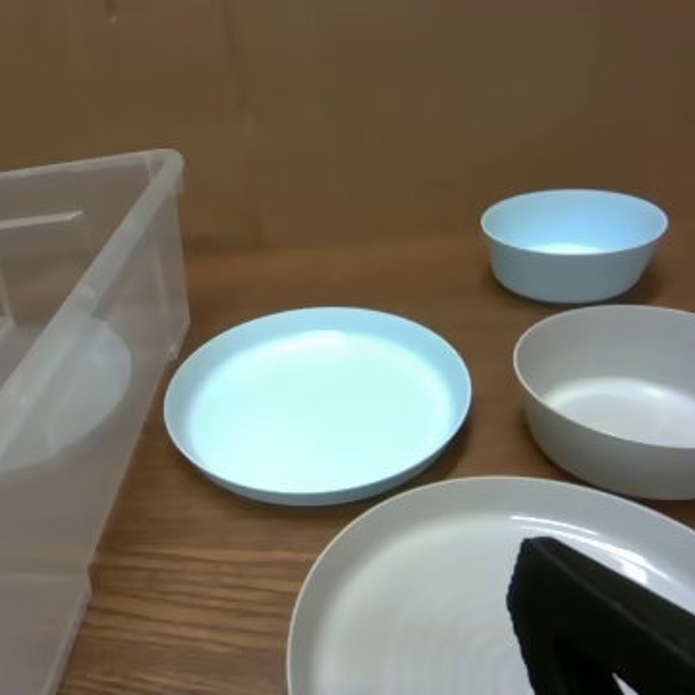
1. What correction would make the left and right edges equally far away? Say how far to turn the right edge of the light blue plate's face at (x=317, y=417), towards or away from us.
Turn it 7° away from us
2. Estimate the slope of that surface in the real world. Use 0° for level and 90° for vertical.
0°
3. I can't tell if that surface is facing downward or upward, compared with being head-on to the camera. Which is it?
Up
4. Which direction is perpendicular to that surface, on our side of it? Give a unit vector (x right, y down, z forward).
(-0.06, -0.84, -0.55)
